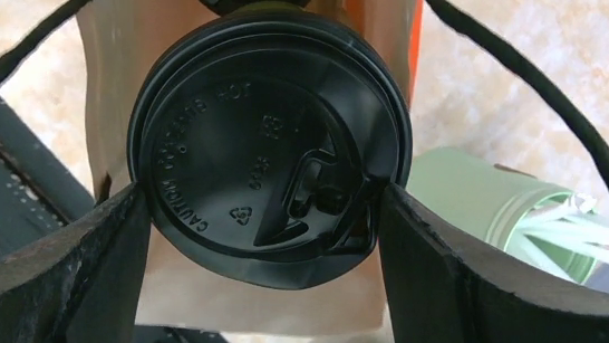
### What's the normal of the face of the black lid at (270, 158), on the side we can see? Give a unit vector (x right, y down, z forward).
x=0.06, y=0.32, z=-0.94

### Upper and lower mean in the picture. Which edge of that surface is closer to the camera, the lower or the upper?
Upper

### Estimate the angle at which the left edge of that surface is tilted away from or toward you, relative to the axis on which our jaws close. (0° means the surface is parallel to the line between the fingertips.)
0°

